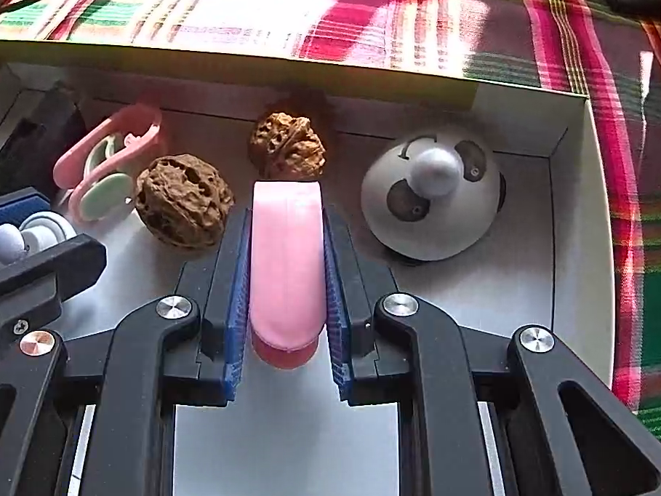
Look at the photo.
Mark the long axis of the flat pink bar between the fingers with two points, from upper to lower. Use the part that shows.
(288, 180) and (286, 369)
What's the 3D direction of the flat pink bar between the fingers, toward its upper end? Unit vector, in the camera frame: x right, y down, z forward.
[-0.03, -0.94, 0.34]
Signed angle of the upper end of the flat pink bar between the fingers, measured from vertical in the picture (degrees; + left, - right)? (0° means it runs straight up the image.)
-1
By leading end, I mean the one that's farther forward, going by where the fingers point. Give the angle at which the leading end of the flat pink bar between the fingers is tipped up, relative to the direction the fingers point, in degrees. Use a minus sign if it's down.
38
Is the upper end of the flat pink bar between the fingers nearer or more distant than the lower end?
more distant
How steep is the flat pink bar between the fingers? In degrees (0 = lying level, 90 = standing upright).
1 degree
